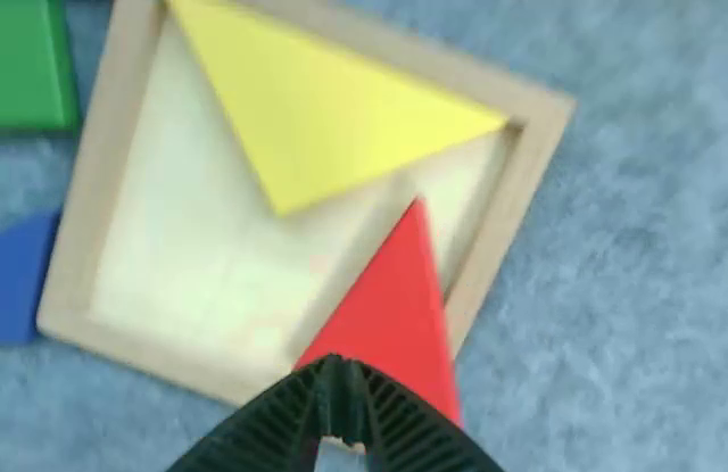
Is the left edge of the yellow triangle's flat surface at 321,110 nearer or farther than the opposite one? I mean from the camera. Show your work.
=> Normal (right, down, forward): x=-0.07, y=0.11, z=-0.99
Result: farther
